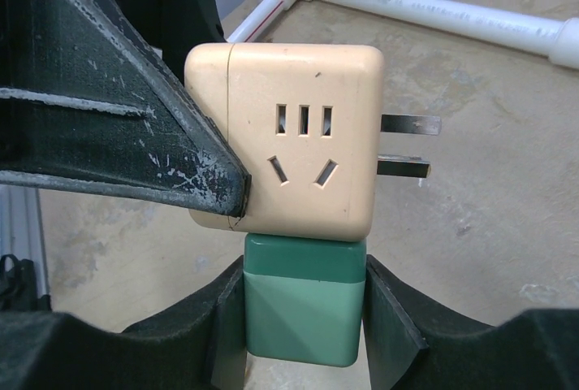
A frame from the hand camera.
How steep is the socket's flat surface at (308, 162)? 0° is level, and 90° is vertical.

40 degrees

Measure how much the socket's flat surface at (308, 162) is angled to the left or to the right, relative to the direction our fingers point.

9 degrees left

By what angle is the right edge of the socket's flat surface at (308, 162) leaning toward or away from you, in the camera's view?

7 degrees toward

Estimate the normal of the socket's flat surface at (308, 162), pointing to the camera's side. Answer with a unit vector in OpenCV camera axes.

(-0.18, 0.16, -0.97)

